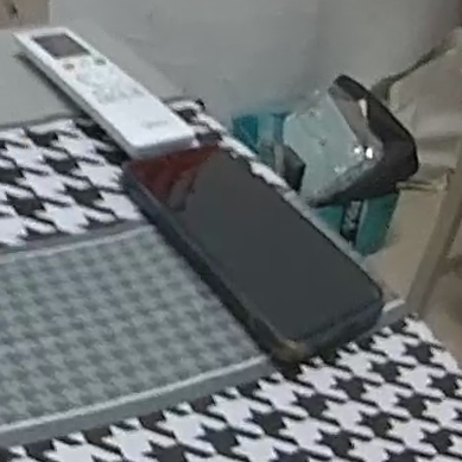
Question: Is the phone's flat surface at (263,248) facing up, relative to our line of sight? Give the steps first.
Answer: Normal (right, down, forward): [0.20, -0.80, -0.57]
Result: yes

